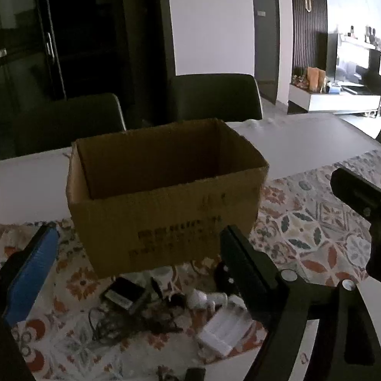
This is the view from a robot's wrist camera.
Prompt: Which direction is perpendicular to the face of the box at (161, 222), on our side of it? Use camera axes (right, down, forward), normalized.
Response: [0.32, 0.63, -0.71]

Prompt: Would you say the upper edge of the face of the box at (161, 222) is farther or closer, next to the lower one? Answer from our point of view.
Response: closer

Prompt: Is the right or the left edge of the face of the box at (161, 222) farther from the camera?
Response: the right edge

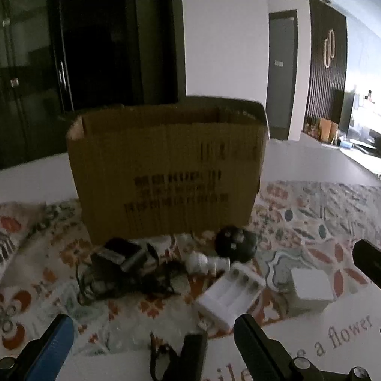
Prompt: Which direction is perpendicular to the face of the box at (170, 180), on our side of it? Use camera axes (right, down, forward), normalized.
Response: [0.28, 0.51, -0.81]

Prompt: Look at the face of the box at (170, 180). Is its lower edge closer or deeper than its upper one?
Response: deeper

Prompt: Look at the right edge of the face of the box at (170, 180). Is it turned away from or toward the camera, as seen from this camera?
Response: away from the camera

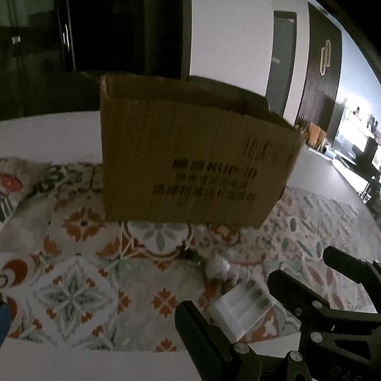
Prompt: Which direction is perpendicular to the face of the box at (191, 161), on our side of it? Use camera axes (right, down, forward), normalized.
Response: [0.23, 0.64, -0.73]

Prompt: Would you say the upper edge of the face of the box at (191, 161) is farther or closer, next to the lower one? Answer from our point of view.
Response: closer

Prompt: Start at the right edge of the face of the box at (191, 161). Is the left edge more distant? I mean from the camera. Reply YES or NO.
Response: NO

